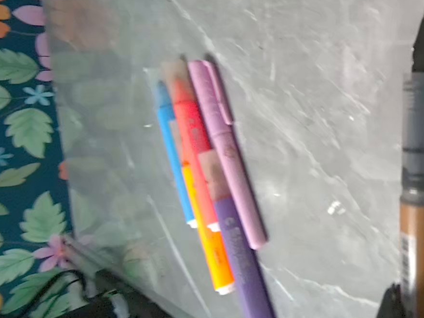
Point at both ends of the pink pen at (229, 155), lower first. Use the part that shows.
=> (259, 248) and (198, 60)
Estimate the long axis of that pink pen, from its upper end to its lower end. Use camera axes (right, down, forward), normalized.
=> (0.29, 0.93, -0.21)
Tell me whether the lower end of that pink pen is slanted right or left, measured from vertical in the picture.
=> Right.
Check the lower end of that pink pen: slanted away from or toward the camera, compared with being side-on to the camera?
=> Toward.
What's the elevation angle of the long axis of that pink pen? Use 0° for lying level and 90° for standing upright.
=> 1 degree.
